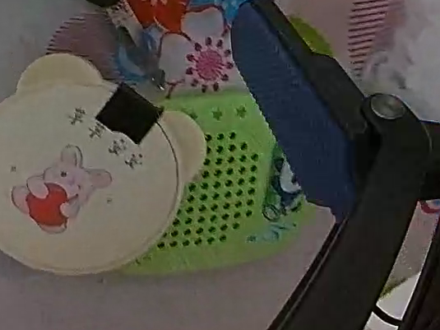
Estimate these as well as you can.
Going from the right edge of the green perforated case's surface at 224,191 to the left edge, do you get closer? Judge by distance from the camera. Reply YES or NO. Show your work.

Normal (right, down, forward): (0.34, 0.27, -0.90)
Result: YES

